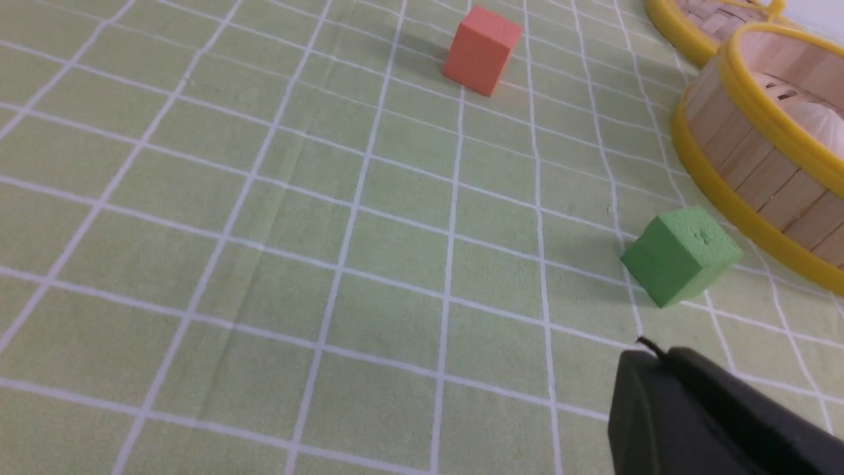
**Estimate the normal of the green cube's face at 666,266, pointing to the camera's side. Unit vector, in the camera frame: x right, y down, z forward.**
[-0.84, 0.16, -0.51]

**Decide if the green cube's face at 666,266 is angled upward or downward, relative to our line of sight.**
Down

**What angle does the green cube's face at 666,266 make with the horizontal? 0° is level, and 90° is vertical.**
90 degrees

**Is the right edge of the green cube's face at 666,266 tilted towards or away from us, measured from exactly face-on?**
Towards

